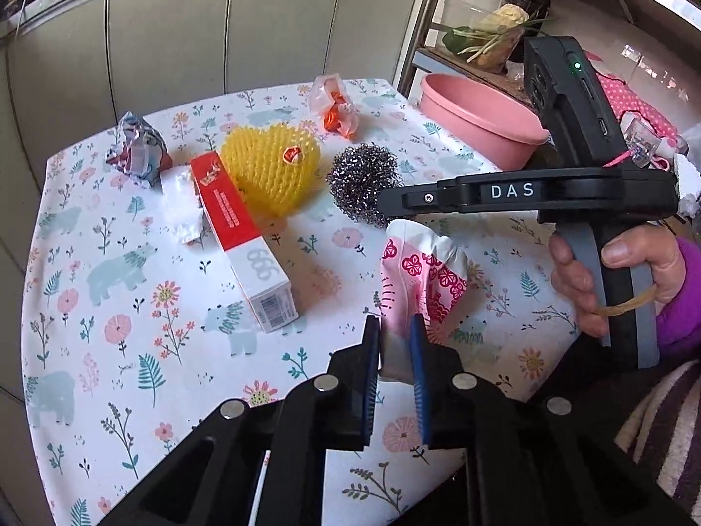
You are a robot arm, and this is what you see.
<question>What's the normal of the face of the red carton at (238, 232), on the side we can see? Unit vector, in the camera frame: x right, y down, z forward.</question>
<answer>x=0.09, y=-0.61, z=-0.78</answer>
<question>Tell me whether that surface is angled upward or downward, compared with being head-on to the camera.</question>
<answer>up</answer>
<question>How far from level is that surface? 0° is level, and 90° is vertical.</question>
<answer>2°</answer>
